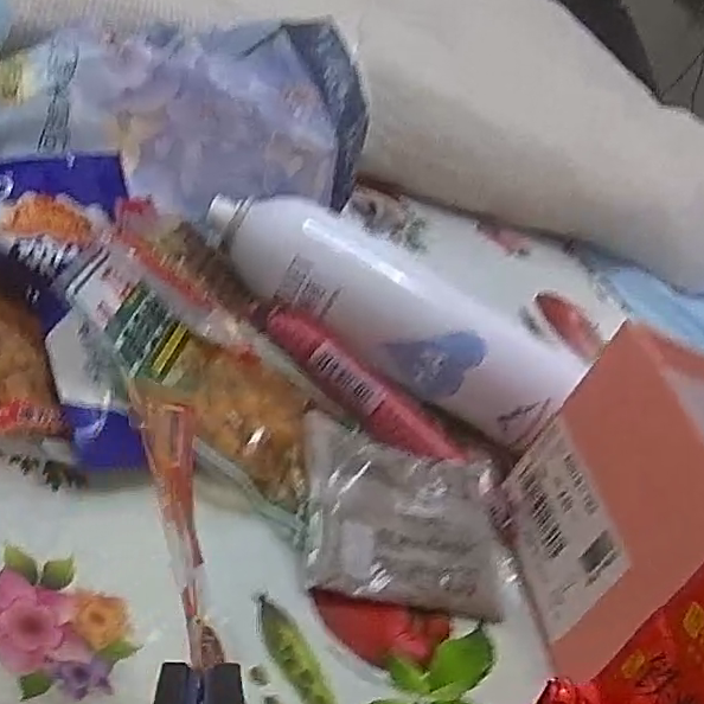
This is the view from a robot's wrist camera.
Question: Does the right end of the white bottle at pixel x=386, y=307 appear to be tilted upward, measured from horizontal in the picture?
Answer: no

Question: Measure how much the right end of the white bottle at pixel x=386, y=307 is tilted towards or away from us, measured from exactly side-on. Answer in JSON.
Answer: {"direction": "away", "degrees": 4}

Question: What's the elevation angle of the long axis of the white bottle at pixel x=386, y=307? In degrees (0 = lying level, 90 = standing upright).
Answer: 1°

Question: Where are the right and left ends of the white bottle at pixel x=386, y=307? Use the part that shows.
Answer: x=554, y=419 and x=213, y=201

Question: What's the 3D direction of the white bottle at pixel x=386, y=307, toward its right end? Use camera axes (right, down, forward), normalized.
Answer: (0.84, 0.53, 0.07)

